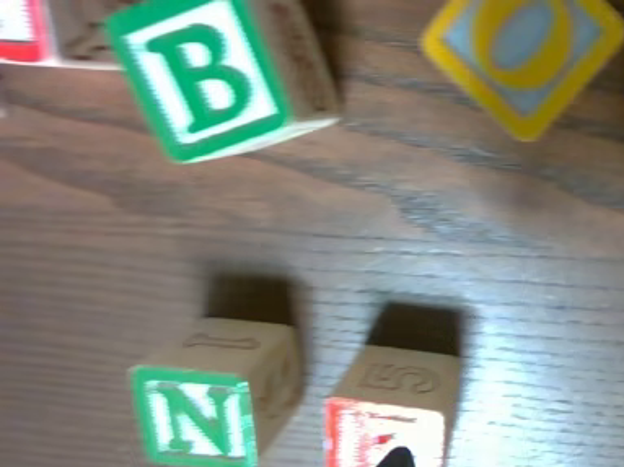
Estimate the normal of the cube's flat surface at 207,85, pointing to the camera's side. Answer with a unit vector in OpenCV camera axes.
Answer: (-0.38, 0.27, -0.89)
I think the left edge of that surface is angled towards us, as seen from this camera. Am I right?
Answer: No
